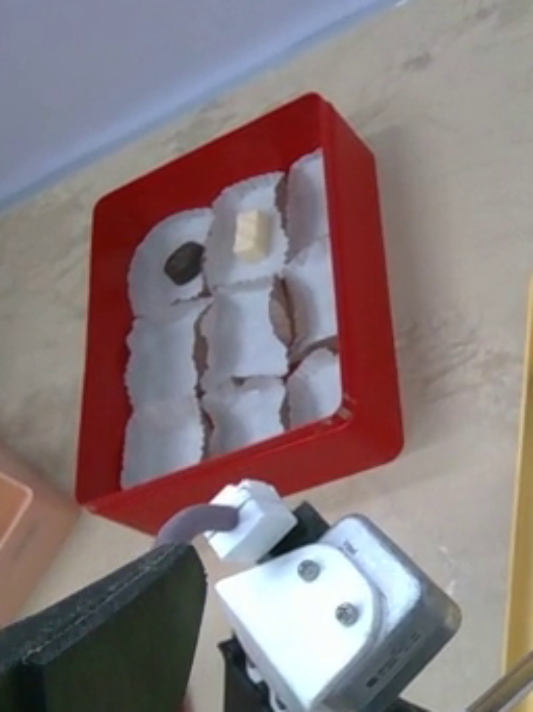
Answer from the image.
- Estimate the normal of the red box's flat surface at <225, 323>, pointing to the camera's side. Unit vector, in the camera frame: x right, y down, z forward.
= [-0.55, -0.44, -0.71]
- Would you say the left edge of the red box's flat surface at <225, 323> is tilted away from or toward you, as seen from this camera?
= away
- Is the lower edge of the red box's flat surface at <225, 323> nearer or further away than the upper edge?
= nearer
